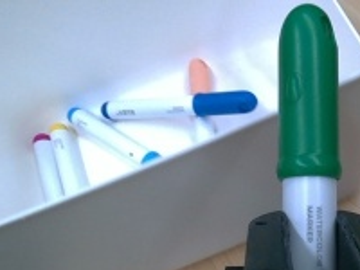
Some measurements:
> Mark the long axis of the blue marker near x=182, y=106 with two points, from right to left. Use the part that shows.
x=256, y=101 and x=101, y=111
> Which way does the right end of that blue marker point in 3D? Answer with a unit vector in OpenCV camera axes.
[0.80, -0.04, -0.60]
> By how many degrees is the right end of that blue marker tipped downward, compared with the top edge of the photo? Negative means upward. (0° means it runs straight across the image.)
-4
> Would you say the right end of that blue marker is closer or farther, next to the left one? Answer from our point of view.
Closer.
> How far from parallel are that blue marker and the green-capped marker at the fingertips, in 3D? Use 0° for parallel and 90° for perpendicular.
85 degrees.
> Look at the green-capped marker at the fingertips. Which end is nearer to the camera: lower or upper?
Lower.
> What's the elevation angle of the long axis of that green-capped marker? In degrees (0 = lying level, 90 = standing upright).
16 degrees.
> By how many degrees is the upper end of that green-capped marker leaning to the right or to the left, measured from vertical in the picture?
1 degree left.
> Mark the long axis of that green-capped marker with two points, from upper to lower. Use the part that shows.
x=309, y=5 and x=311, y=178
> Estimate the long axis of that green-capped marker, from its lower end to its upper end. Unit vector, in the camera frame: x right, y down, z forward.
[0.04, -0.96, 0.27]
